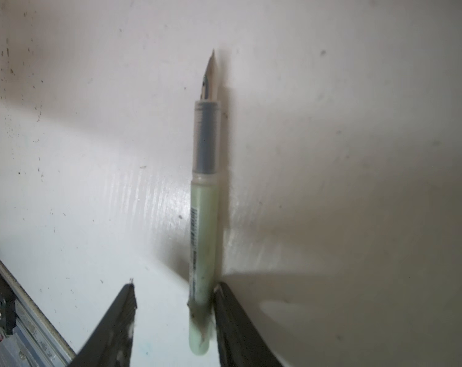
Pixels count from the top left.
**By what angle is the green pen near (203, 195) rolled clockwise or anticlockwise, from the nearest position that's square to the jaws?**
1 degree clockwise

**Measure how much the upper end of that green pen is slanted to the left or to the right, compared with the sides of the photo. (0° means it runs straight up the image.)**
2 degrees to the right

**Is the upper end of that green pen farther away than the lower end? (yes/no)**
no

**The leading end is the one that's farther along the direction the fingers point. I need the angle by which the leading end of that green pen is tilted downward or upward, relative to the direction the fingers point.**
74 degrees upward

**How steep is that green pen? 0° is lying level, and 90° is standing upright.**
2 degrees

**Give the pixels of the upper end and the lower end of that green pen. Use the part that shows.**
(209, 51) and (198, 354)

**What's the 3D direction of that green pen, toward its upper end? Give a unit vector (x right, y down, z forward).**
[0.06, -0.98, -0.19]

